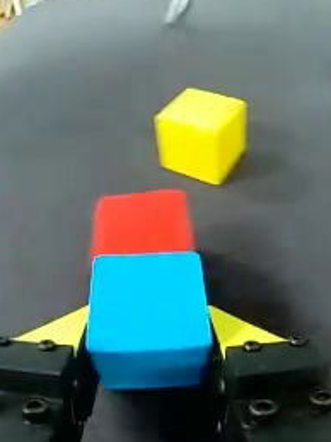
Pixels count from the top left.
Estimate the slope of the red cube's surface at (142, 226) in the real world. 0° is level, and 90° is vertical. 1 degree
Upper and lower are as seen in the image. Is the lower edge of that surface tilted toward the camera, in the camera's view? yes
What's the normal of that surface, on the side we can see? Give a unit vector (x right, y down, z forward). [-0.09, -0.67, -0.74]
